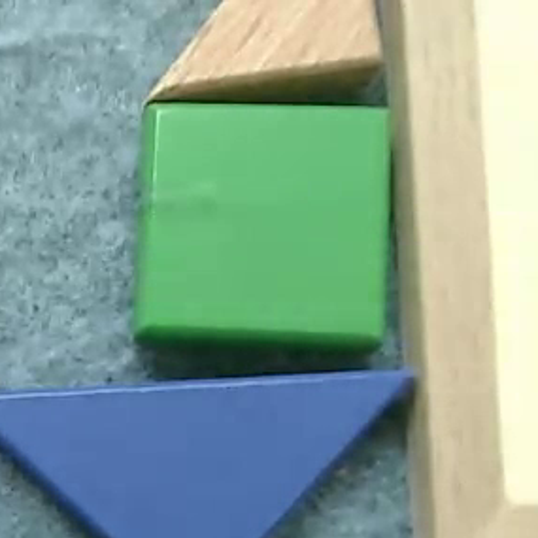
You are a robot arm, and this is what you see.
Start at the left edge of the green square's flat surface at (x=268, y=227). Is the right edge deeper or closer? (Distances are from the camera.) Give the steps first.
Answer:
Normal (right, down, forward): [0.21, -0.25, -0.94]
Result: Deeper
